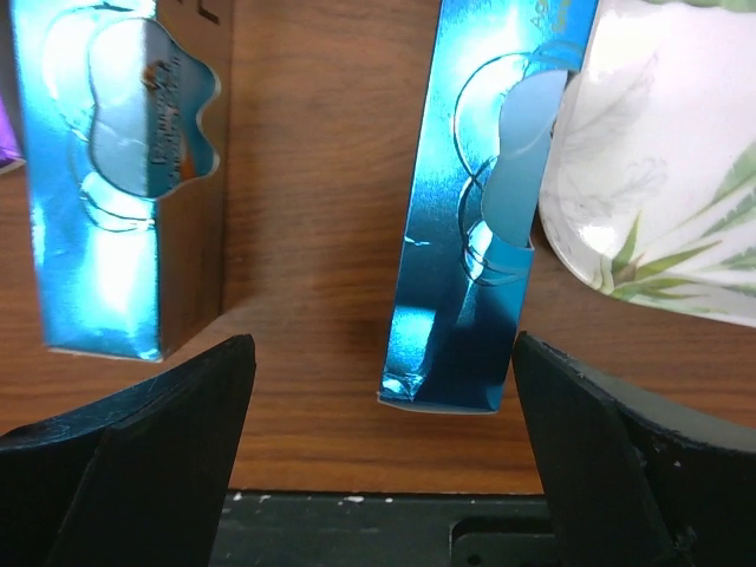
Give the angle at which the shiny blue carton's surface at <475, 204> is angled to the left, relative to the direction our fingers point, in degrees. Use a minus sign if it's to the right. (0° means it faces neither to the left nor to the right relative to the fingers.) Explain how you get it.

Normal (right, down, forward): x=-0.08, y=0.25, z=-0.96
Fingers: x=0.01, y=-0.76, z=0.65
Result: 4

